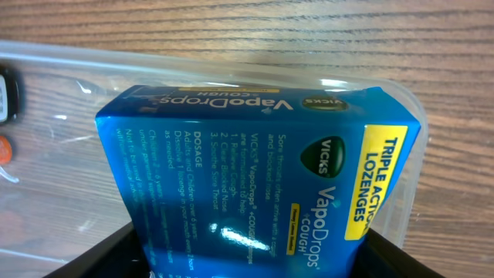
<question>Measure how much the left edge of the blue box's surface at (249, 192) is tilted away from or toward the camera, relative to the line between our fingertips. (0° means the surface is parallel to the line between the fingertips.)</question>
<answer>away by 4 degrees</answer>
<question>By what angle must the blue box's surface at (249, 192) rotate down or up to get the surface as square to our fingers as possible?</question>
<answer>0 degrees</answer>
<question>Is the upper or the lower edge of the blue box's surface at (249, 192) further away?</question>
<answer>lower</answer>
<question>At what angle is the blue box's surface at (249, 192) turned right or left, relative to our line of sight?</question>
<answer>left by 5 degrees</answer>
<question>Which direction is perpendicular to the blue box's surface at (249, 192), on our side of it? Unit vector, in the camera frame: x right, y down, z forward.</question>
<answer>[-0.07, 0.42, -0.90]</answer>
